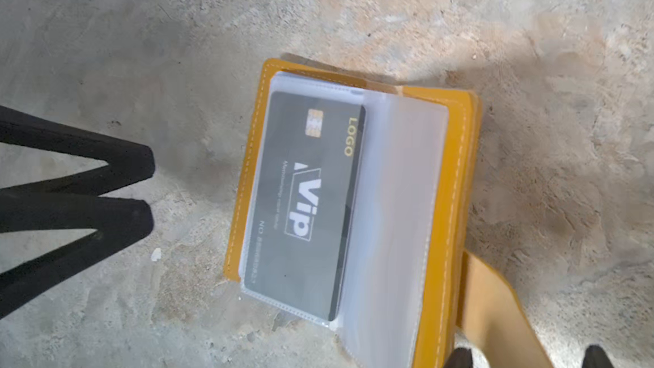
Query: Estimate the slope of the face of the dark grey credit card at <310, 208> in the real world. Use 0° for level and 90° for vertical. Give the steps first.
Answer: Normal (right, down, forward): [-0.70, 0.01, -0.71]
Up: [-0.70, 0.01, -0.71]
Result: 0 deg
